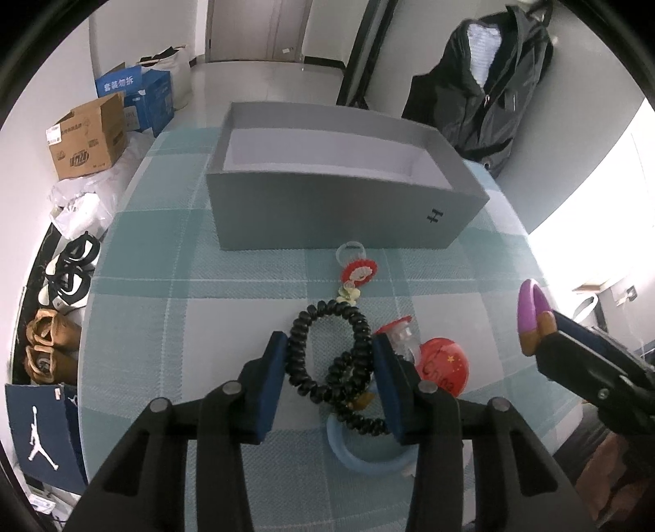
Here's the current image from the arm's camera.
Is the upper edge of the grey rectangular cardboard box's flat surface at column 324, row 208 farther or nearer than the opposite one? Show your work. Normal (right, down, forward): [0.16, 0.85, -0.50]
Result: nearer
